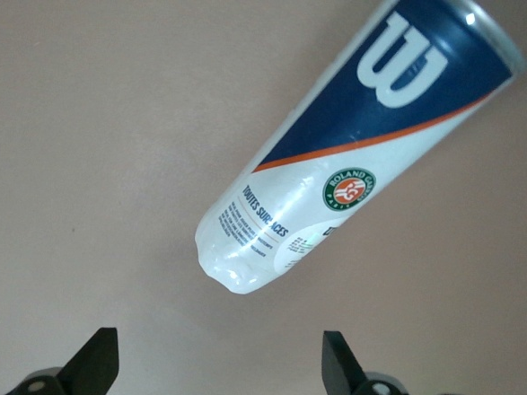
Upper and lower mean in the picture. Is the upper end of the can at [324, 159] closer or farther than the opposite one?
closer
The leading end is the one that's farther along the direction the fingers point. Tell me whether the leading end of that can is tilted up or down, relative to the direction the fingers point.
down
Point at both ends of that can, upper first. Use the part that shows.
[476, 4] and [209, 276]
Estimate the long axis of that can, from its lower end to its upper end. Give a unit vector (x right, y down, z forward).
[0.61, -0.66, -0.45]
